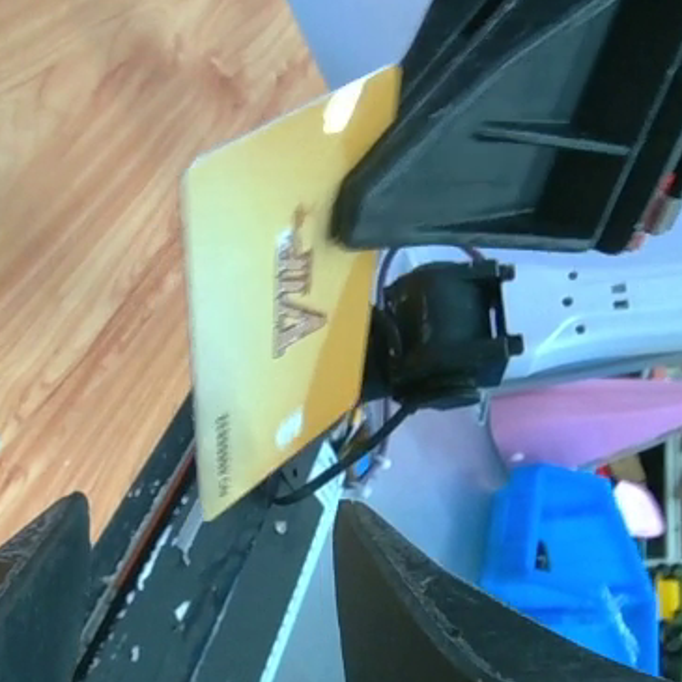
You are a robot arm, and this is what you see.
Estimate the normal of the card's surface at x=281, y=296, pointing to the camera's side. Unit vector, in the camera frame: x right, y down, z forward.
[0.80, 0.40, -0.46]
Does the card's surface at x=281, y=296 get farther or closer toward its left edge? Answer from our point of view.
closer
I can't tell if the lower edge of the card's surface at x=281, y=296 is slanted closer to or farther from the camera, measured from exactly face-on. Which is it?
farther
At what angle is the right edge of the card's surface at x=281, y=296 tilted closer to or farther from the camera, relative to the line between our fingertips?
46° farther
